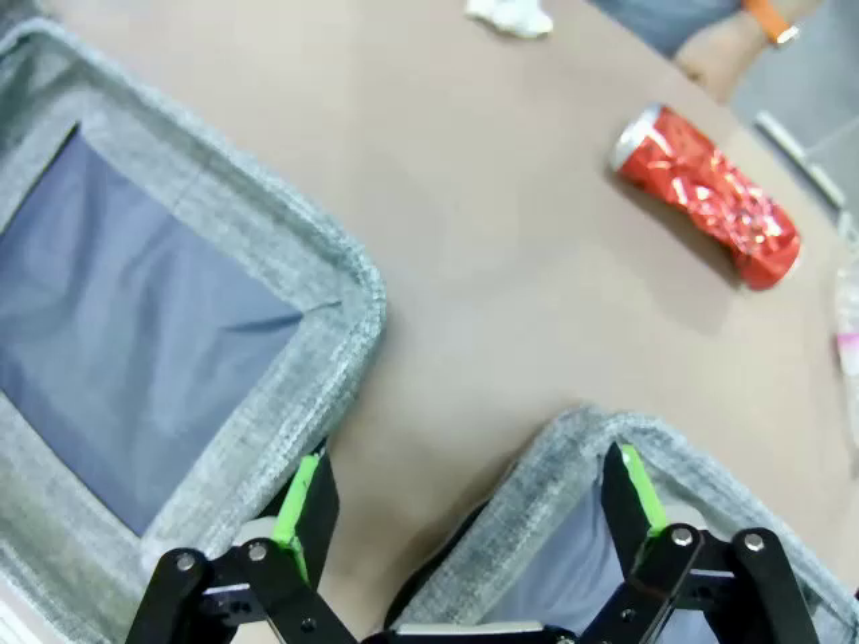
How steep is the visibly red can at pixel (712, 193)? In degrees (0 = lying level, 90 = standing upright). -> 0°
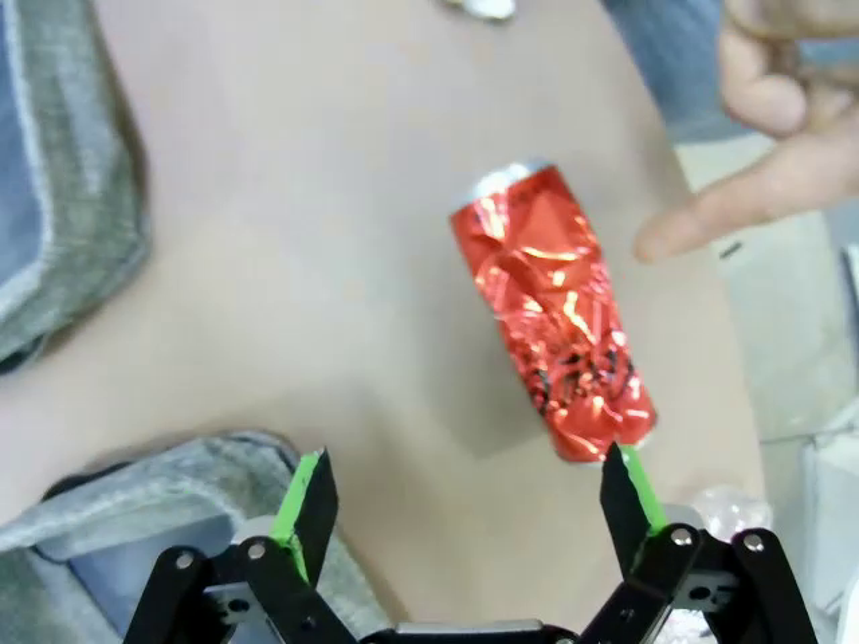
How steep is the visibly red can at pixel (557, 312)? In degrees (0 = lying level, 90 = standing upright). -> 0°
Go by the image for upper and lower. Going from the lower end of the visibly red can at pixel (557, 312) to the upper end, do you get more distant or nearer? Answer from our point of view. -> nearer
